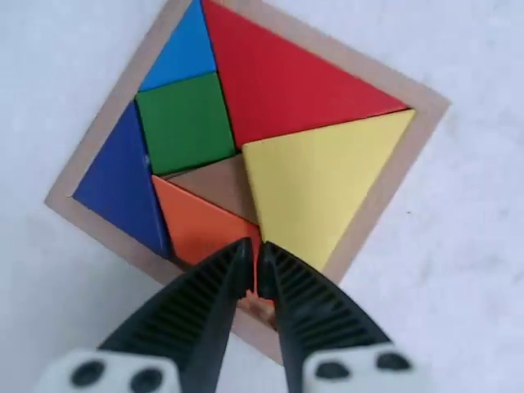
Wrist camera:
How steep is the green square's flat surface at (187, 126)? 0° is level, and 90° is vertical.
1°

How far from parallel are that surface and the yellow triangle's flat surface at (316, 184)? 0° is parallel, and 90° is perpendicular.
3°

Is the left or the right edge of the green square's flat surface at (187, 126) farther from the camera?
left

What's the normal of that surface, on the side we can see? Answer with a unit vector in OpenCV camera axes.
[-0.12, -0.04, -0.99]

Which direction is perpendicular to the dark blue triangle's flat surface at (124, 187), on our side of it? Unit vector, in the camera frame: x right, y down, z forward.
[-0.16, -0.02, -0.99]

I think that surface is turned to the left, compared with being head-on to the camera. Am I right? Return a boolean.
true

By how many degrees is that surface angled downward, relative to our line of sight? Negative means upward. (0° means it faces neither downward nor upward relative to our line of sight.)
-3

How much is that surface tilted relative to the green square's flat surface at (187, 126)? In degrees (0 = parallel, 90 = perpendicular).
2°

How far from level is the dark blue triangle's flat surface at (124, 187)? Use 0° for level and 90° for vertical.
3°

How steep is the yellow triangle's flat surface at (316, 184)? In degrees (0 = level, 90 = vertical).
2°

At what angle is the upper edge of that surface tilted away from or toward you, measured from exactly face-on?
away by 4°

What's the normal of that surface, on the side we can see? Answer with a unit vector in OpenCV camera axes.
[-0.07, -0.04, -1.00]

